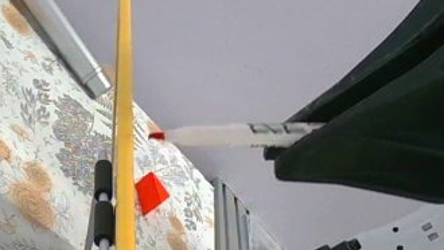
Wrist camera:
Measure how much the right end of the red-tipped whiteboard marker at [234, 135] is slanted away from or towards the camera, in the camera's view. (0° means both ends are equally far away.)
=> away by 11 deg
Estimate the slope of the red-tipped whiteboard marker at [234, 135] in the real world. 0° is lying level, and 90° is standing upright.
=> 47 deg
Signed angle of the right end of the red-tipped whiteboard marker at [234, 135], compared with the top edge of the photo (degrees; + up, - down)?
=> 1
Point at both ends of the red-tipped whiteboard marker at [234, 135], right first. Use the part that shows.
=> [321, 133] and [150, 137]
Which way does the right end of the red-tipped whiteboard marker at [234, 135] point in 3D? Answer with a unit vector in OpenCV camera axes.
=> (0.99, 0.00, 0.16)
